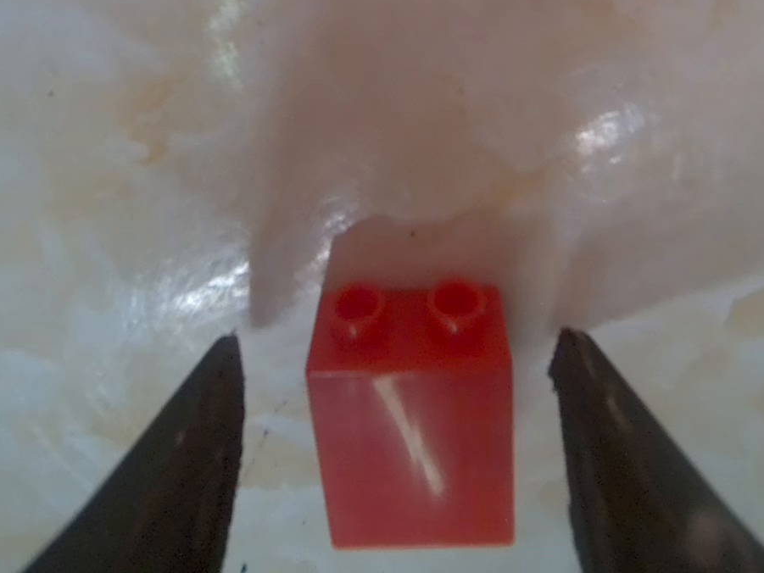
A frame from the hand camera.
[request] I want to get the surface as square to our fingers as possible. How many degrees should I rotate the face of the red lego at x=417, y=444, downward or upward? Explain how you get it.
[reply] Normal (right, down, forward): x=-0.04, y=0.66, z=-0.75
Fingers: x=0.01, y=-0.75, z=0.66
Result: Turn it down by 7 degrees.
